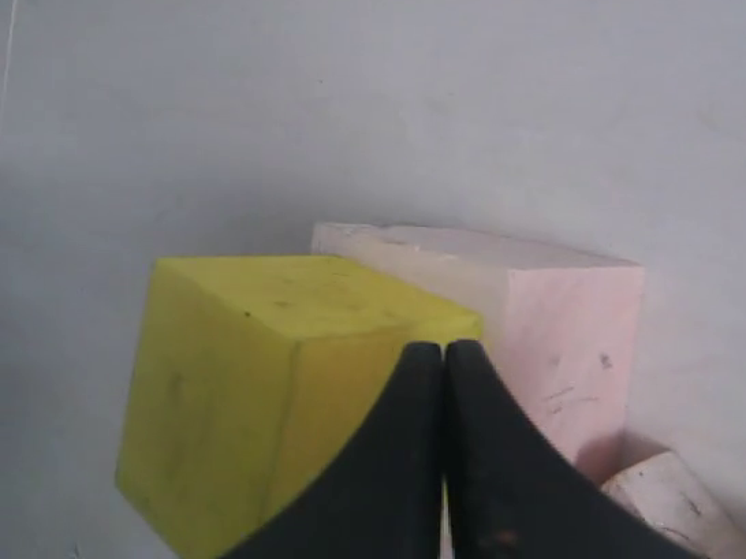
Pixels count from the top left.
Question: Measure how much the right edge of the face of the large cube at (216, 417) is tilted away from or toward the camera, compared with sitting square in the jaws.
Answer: 43 degrees toward

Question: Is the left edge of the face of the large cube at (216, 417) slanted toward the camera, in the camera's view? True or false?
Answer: false

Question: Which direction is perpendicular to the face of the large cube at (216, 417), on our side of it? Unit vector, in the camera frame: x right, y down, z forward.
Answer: x=-0.73, y=0.00, z=-0.69

